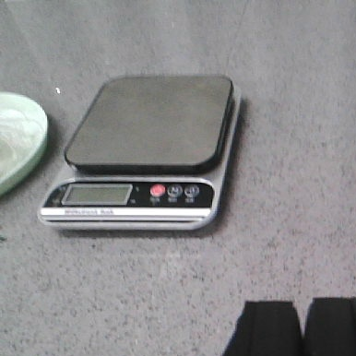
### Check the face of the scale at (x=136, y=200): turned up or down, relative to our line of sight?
up

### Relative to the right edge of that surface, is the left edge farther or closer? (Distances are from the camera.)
farther

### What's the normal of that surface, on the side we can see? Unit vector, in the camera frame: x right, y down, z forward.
(-0.24, -0.64, -0.73)

